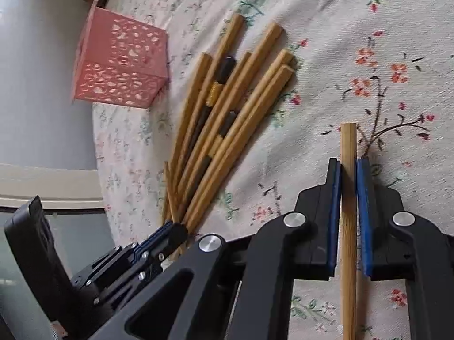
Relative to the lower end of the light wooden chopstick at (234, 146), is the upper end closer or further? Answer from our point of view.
Closer.
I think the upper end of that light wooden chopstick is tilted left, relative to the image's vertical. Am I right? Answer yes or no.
No.
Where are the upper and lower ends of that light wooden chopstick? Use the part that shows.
(289, 66) and (186, 229)
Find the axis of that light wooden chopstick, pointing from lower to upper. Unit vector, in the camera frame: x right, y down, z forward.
x=0.43, y=-0.65, z=-0.63
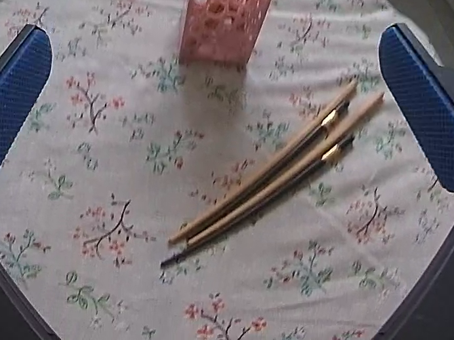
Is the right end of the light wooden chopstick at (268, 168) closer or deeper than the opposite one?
Deeper.
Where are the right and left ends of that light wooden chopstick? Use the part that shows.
(357, 80) and (170, 245)
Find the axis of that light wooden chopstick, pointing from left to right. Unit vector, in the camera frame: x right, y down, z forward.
x=0.70, y=-0.59, z=0.40
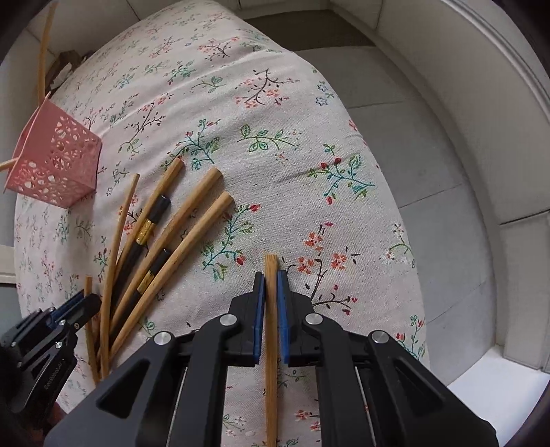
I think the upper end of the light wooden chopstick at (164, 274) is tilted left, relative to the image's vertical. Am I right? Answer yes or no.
No.
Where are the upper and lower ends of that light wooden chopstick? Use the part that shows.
(229, 194) and (110, 356)
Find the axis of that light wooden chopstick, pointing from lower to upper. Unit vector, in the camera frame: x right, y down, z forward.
x=0.65, y=-0.75, z=0.08
